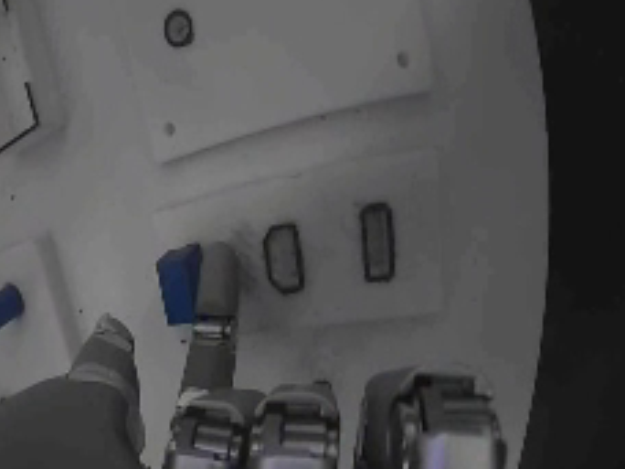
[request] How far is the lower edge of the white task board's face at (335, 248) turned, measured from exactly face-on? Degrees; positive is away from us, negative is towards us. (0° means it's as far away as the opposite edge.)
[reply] 16
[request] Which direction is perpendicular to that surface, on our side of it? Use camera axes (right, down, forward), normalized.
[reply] [-0.04, 0.25, -0.97]
